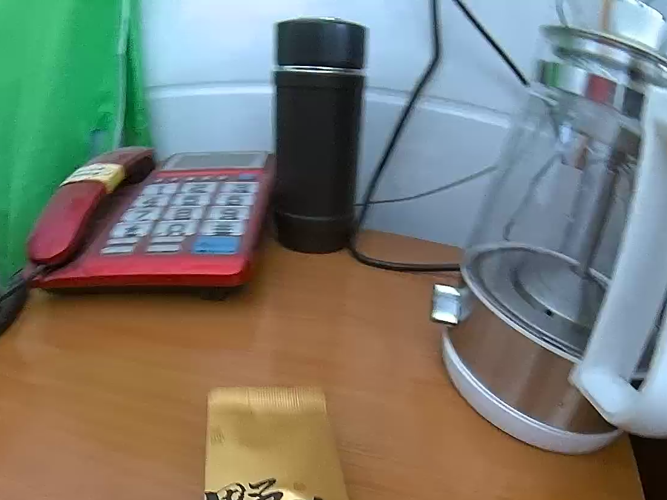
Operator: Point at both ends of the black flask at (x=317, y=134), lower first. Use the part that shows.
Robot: (x=310, y=253) and (x=323, y=18)
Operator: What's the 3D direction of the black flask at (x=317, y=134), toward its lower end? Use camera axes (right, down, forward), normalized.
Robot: (-0.09, 0.91, 0.41)
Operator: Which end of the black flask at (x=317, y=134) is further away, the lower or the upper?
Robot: The lower end
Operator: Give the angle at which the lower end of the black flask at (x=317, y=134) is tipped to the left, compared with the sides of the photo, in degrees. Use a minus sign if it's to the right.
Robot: 3
